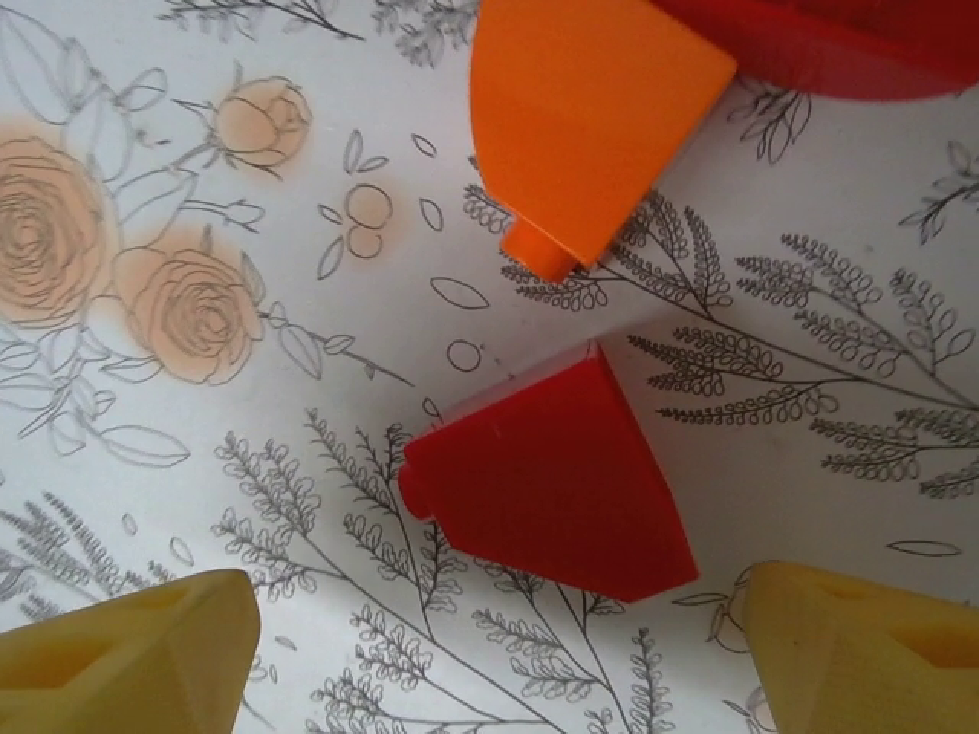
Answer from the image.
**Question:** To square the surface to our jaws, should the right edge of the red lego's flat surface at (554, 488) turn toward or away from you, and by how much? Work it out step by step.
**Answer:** Normal (right, down, forward): (-0.15, 0.17, -0.97)
Line between the fingertips: (1.00, -0.02, -0.01)
Result: turn it away from me by 9 degrees

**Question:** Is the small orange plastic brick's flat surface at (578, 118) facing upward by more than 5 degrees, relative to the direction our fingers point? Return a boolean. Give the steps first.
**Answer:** Normal (right, down, forward): (-0.21, 0.13, -0.97)
Fingers: (0.00, -0.42, 0.91)
Result: true

